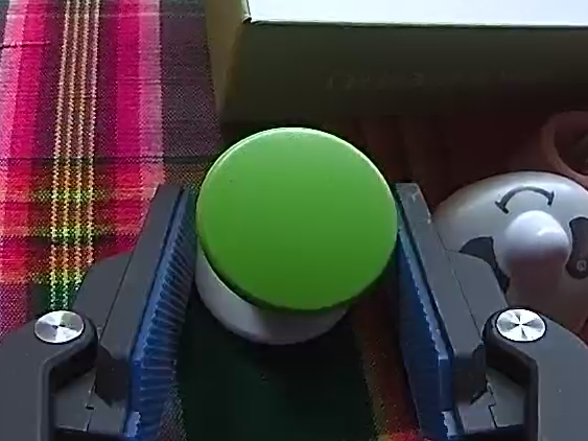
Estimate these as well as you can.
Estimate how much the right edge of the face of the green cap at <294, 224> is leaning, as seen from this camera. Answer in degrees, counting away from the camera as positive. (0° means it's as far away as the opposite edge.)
3
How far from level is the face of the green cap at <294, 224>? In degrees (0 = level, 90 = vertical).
10°
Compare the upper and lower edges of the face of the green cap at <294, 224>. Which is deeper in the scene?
upper
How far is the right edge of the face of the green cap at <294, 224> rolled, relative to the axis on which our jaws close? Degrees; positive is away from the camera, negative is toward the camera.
2
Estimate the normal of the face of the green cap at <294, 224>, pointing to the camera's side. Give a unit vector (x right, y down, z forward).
x=0.05, y=-0.30, z=-0.95
